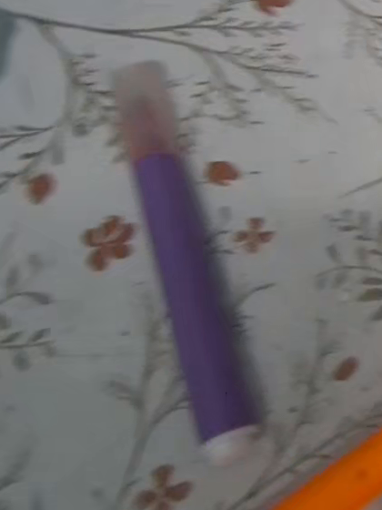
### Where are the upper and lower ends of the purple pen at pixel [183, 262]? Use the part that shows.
[131, 64] and [235, 460]

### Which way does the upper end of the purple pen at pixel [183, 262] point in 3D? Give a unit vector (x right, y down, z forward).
[-0.24, -0.86, 0.44]

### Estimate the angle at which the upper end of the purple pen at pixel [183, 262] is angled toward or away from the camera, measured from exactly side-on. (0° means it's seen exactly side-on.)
Away by 28 deg

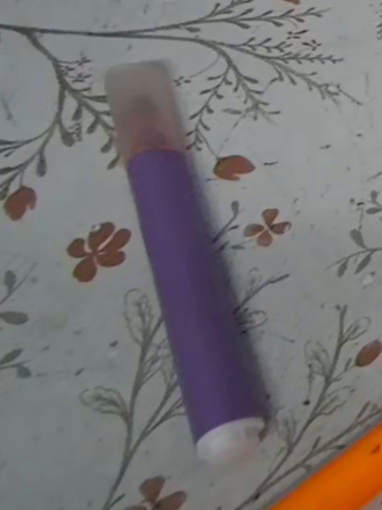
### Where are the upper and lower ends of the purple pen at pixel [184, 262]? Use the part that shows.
[130, 64] and [238, 460]

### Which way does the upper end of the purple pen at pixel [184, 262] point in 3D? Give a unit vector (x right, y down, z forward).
[-0.24, -0.80, 0.55]

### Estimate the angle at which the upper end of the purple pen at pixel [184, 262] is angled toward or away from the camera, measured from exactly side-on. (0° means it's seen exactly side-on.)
Away by 35 deg

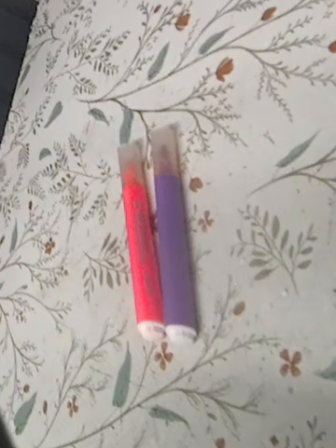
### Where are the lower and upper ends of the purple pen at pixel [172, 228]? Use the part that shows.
[182, 341] and [162, 125]

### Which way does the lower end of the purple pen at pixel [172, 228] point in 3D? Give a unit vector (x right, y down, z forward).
[0.03, 0.85, -0.53]

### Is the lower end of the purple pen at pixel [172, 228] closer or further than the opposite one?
Closer

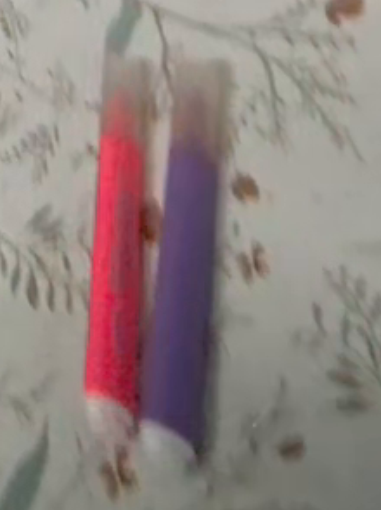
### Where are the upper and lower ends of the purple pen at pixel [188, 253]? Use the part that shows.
[204, 57] and [170, 473]

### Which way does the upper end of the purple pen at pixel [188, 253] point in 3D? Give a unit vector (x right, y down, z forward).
[0.17, -0.82, 0.55]

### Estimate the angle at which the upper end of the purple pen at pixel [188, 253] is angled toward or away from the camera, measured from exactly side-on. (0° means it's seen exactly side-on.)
Away by 34 deg

